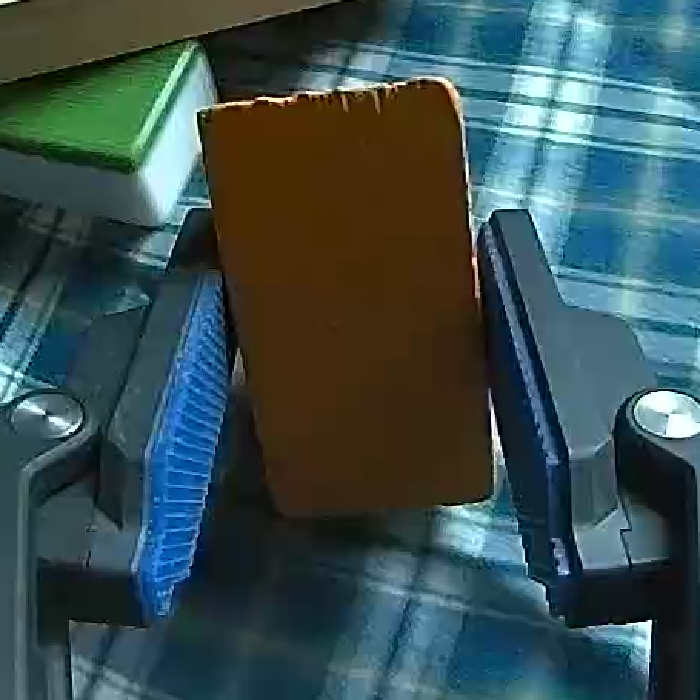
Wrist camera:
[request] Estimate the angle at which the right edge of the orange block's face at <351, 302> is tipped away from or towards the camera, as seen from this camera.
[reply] Towards by 2 degrees.
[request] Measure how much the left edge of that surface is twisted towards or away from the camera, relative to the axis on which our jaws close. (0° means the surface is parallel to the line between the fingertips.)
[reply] Away by 1 degree.
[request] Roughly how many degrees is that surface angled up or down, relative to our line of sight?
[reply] Down by 23 degrees.
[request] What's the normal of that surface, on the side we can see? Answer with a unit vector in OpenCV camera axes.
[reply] (-0.03, 0.44, -0.90)
